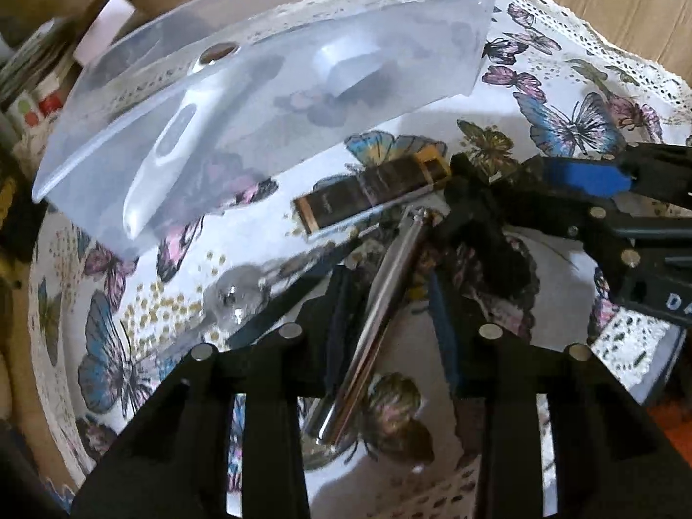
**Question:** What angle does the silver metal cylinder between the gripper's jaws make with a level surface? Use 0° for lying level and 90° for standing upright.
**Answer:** 0°

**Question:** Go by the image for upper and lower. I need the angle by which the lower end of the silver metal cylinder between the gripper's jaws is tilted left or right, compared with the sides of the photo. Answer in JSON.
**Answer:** {"direction": "left", "degrees": 21}

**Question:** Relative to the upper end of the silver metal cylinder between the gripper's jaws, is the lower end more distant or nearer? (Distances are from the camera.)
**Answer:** Nearer

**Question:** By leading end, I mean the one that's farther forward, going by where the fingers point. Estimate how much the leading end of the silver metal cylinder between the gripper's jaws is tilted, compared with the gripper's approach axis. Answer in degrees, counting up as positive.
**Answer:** 41

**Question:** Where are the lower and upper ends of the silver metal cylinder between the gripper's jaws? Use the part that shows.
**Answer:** 326,446 and 419,206

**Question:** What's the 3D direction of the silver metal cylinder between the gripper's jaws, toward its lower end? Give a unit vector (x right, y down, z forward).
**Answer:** [-0.39, 0.87, -0.31]

